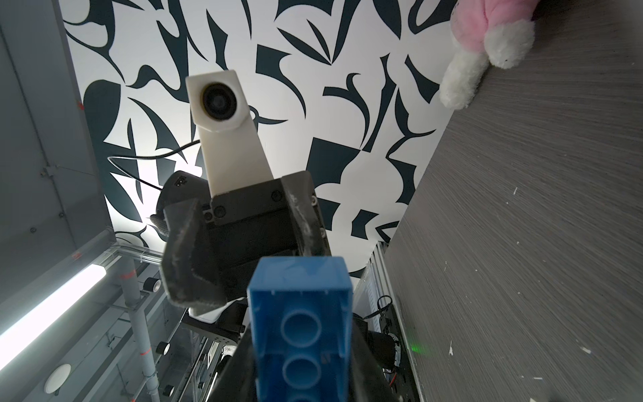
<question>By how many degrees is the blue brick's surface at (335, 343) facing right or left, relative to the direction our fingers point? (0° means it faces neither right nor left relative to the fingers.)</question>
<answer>3° right</answer>
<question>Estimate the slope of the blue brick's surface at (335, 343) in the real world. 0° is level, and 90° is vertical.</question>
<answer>88°</answer>
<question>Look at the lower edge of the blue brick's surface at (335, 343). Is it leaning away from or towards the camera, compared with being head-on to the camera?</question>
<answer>Away</answer>
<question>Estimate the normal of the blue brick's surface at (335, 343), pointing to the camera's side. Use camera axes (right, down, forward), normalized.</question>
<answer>[0.07, 0.19, -0.98]</answer>
